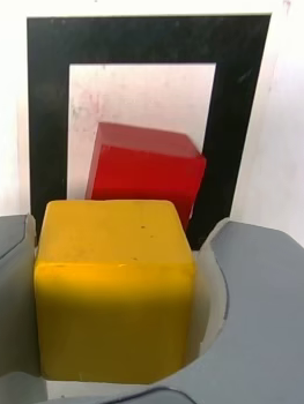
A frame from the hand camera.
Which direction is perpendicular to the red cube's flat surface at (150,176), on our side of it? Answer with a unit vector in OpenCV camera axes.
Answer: (0.16, 0.33, -0.93)
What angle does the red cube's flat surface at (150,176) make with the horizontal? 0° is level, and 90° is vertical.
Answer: 3°
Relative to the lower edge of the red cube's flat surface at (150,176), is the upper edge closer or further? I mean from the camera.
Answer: closer
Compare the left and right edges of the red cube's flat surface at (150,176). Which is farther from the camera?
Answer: right
